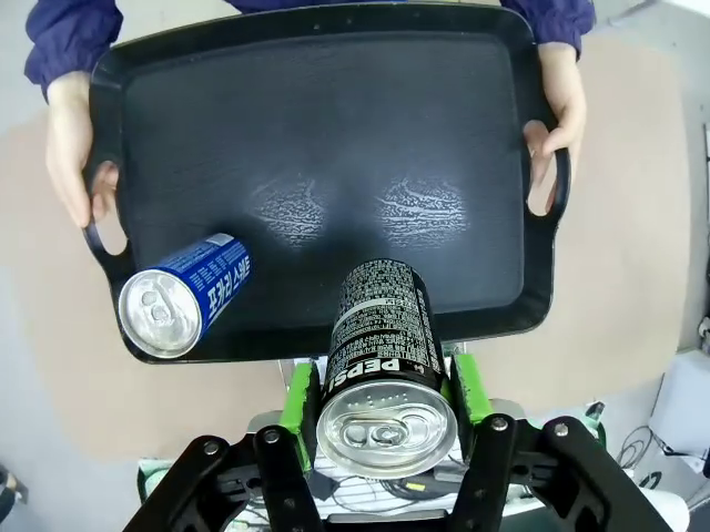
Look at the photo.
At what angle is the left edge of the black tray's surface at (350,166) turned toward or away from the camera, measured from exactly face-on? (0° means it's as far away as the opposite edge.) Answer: Toward by 1°.
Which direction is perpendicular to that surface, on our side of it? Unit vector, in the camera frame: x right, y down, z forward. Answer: [0.03, 0.21, -0.98]
